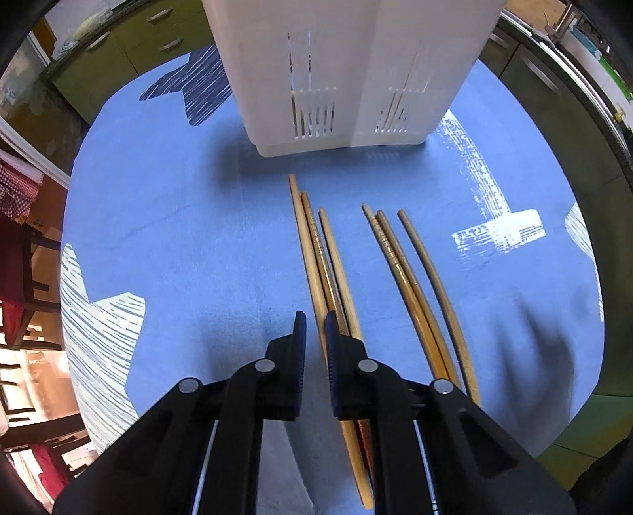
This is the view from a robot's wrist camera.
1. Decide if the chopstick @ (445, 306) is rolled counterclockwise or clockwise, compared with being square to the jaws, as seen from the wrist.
counterclockwise
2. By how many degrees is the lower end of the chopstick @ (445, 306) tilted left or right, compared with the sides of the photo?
21 degrees right
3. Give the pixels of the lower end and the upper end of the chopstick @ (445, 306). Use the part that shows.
(477, 406) and (400, 209)
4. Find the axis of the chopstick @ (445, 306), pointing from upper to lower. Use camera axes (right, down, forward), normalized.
[0.39, 0.90, -0.21]
